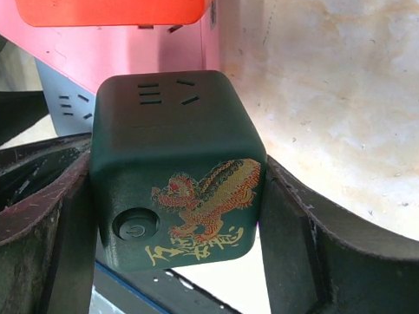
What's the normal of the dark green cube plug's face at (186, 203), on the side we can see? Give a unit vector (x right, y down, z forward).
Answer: x=0.18, y=0.58, z=-0.79
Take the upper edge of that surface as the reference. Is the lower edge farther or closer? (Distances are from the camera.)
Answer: Farther.
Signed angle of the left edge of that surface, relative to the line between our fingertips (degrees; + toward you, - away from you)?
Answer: 8
